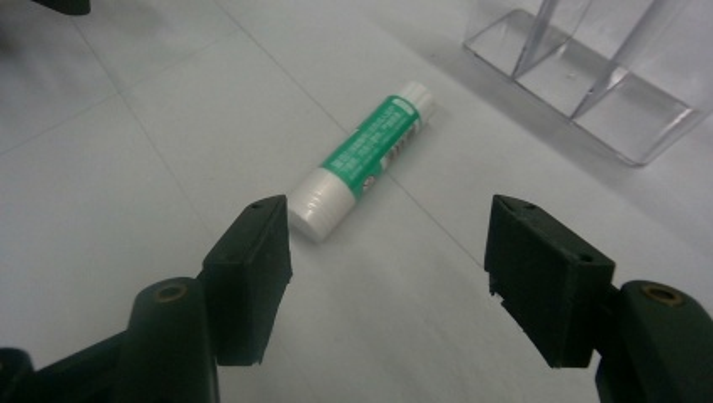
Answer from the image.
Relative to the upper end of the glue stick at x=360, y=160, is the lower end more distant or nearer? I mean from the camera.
nearer
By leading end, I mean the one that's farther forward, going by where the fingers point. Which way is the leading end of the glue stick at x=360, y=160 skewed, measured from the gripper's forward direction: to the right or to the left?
right
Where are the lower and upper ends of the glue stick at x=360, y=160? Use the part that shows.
x=297, y=228 and x=427, y=89
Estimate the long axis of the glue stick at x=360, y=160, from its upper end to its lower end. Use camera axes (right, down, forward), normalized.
(-0.63, 0.71, -0.31)
